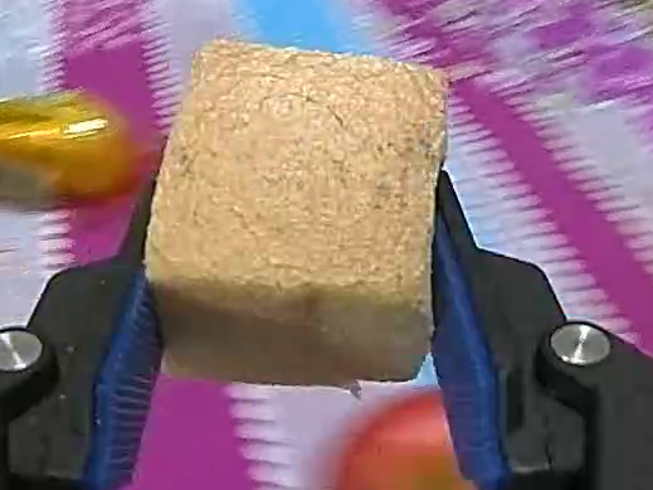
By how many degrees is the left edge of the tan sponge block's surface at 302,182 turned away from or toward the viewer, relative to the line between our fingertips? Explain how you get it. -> Normal (right, down, forward): [0.06, -0.42, -0.91]
Line between the fingertips: [1.00, 0.00, 0.05]
Result: 1° toward the viewer
